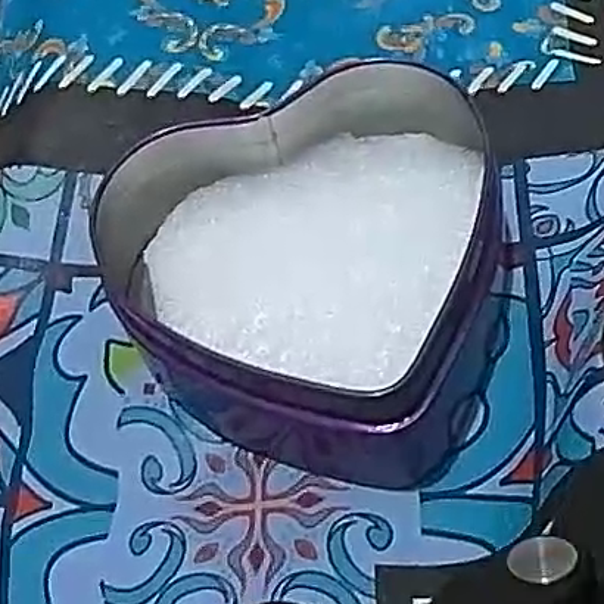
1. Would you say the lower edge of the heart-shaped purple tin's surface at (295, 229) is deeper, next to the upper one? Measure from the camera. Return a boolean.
False
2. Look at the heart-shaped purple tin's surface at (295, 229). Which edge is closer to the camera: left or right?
The right edge
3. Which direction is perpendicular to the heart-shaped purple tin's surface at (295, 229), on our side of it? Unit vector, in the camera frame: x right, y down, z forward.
x=-0.29, y=-0.63, z=-0.72
